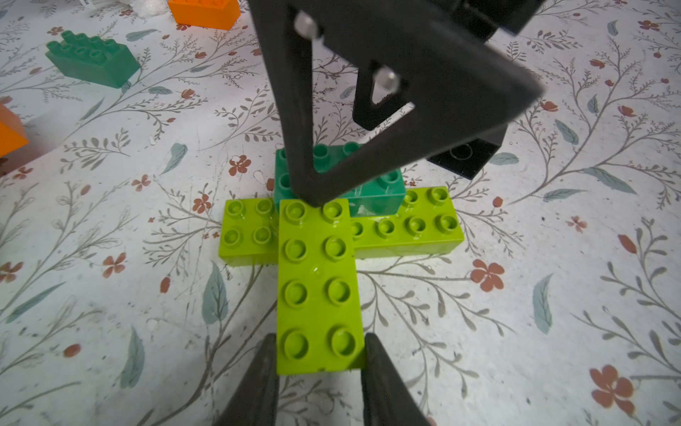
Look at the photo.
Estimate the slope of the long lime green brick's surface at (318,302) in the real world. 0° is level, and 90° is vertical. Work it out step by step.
Normal (right, down, forward): x=0.09, y=-0.45, z=-0.89
Up: x=0.04, y=-0.47, z=-0.88
Result: 3°.
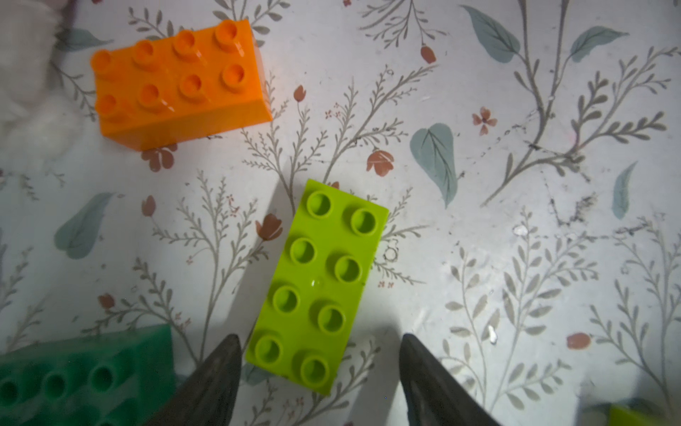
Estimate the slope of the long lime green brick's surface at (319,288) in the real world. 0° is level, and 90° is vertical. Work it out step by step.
Normal (right, down, forward): x=0.04, y=-0.14, z=-0.99
Up: x=0.04, y=-0.08, z=-1.00
Result: 4°.
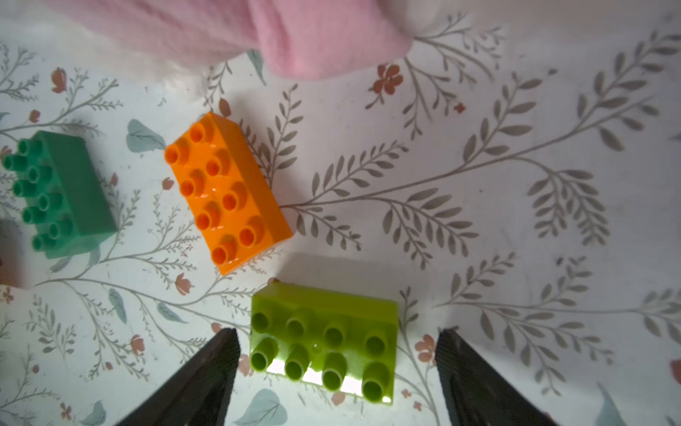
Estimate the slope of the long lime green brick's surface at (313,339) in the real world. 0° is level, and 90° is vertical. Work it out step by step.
Normal (right, down, forward): x=-0.20, y=0.00, z=-0.98
Up: x=-0.23, y=0.05, z=-0.97
Result: 3°.
